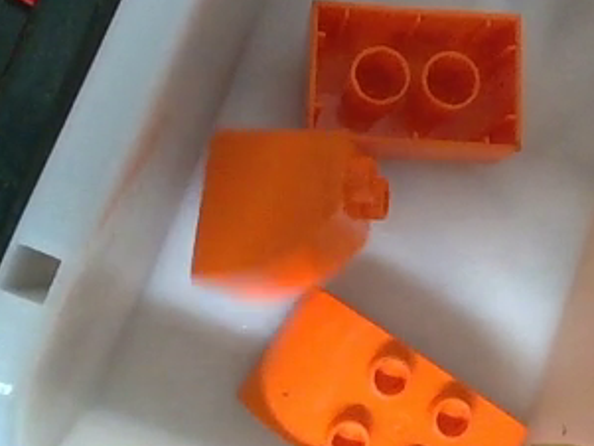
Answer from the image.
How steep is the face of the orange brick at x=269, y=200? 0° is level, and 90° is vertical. 27 degrees
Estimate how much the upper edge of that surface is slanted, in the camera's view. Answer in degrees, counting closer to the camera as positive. -2
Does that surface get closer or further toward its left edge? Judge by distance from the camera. further
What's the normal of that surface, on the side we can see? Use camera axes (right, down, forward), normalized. x=-0.38, y=0.00, z=-0.93
